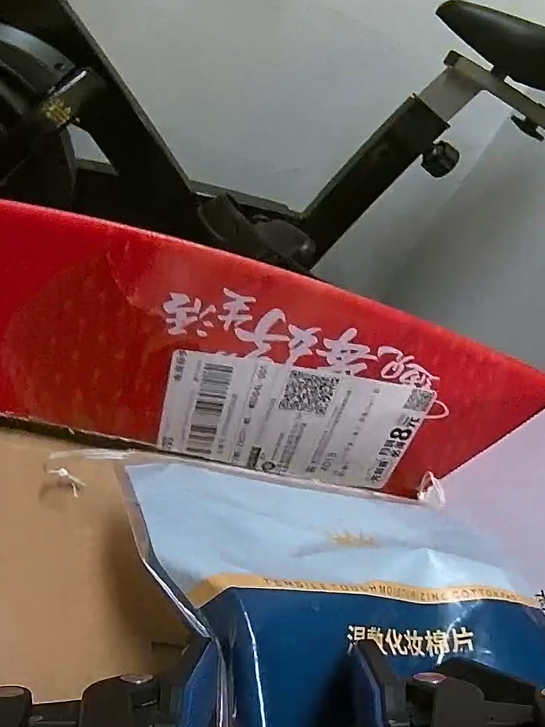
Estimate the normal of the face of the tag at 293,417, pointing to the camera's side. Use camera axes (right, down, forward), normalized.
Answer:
x=0.10, y=0.61, z=-0.79
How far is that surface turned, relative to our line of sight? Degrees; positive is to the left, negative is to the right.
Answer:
-9
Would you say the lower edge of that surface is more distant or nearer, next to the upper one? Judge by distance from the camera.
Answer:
More distant.
